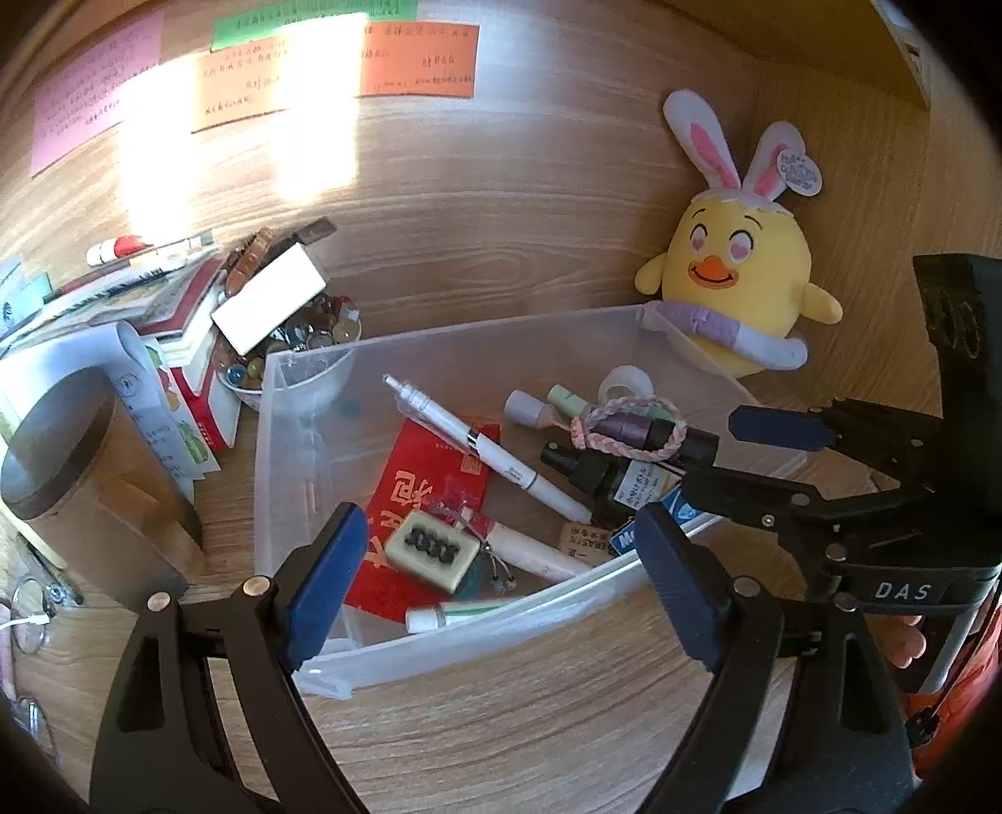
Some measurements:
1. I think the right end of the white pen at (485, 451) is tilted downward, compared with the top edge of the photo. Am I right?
Yes
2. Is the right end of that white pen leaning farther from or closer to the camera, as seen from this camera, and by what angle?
Farther by 5 degrees
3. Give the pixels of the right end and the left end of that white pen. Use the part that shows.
(589, 522) and (383, 377)
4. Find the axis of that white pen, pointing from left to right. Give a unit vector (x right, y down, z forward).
[0.81, 0.58, 0.04]
